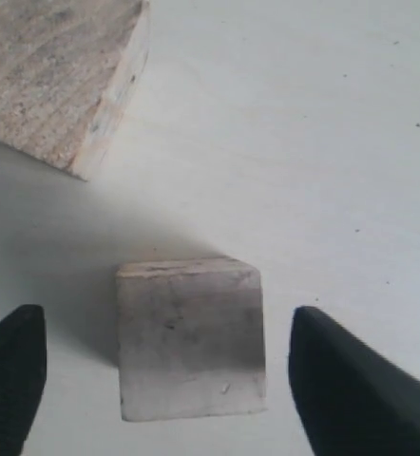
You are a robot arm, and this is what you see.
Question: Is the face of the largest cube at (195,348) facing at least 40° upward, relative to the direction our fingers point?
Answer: No.

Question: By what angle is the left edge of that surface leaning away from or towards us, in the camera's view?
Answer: Towards by 5°.

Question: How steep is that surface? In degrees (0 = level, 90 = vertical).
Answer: 3°.

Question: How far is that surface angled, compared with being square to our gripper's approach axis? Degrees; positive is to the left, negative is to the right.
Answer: 0

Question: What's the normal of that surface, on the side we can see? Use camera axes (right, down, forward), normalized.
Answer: [0.12, 0.00, -0.99]

